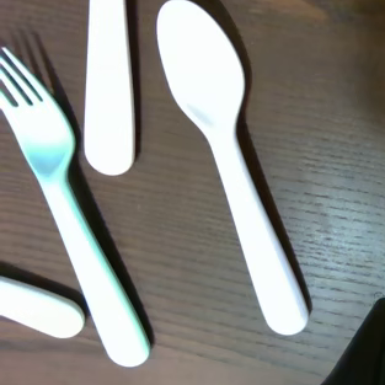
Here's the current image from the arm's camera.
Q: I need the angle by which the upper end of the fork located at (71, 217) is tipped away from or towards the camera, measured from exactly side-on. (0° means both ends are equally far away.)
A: 8 degrees towards
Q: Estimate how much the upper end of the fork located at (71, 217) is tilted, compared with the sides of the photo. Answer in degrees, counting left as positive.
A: 21
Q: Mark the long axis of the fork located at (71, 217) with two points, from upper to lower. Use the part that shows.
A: (5, 48) and (129, 369)
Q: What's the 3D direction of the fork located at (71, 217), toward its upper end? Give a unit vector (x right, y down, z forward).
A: x=-0.27, y=-0.95, z=-0.14
